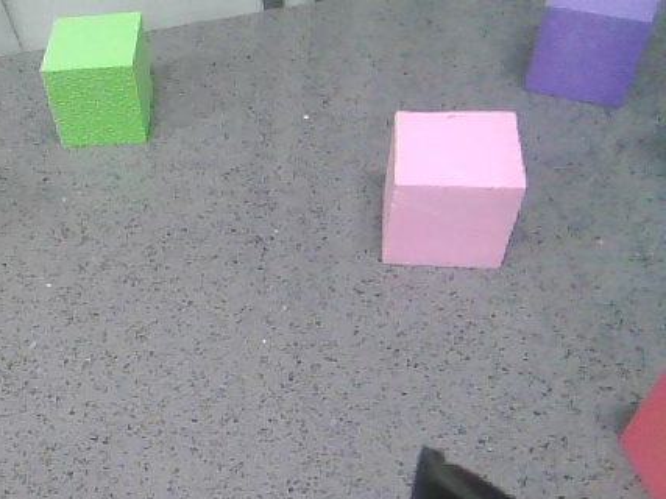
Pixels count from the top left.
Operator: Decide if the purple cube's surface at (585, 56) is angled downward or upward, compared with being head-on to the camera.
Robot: downward
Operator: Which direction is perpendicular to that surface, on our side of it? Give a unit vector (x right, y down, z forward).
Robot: [-0.37, 0.67, -0.65]
